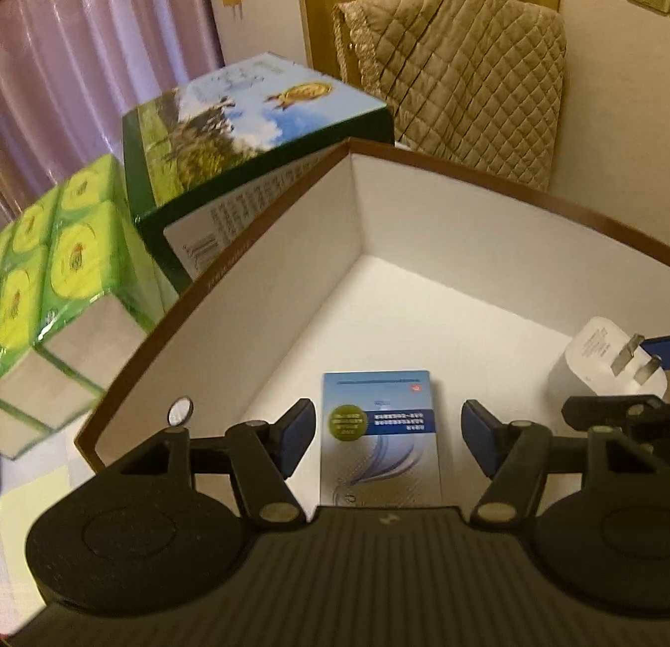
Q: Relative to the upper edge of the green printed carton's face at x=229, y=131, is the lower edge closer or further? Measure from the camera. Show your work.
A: Normal (right, down, forward): (-0.14, -0.52, -0.84)
Result: Closer
